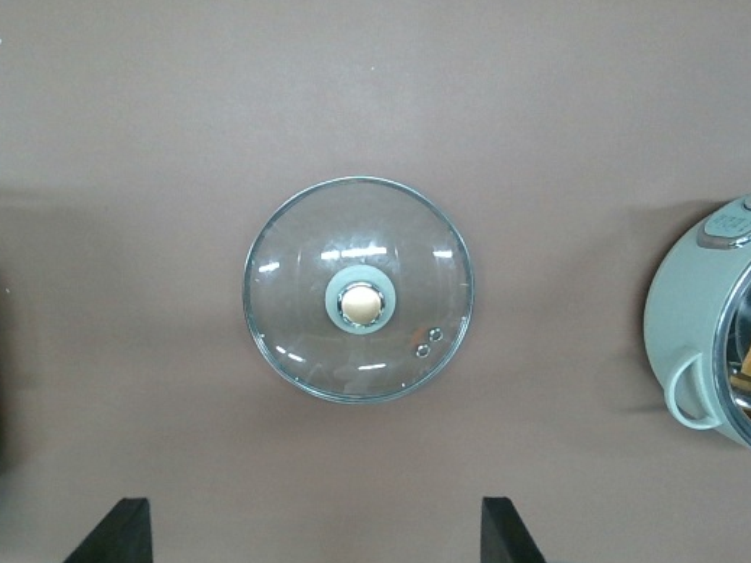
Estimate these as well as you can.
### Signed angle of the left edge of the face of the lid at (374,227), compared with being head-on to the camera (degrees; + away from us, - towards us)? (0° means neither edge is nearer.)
-2

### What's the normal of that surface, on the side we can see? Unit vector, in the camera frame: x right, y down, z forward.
x=0.05, y=0.15, z=-0.99

